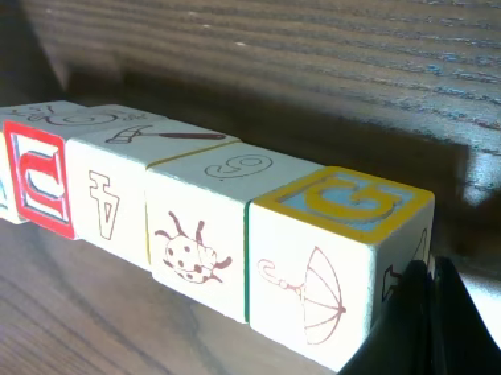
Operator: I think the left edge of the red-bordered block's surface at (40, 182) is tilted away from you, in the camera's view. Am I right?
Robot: Yes.
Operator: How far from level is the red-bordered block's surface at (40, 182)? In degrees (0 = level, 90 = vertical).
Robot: 2°.
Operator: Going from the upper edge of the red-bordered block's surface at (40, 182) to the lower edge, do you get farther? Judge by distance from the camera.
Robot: Yes.
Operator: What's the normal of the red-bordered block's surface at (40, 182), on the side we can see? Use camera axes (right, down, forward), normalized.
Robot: (-0.73, 0.27, -0.63)
